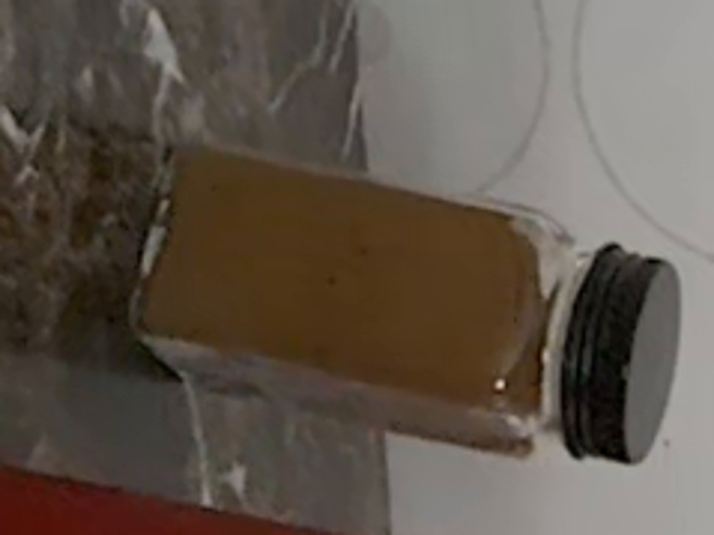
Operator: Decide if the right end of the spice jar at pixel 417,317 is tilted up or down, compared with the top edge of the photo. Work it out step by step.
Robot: Ends: right 670,384; left 145,245
Result: Down
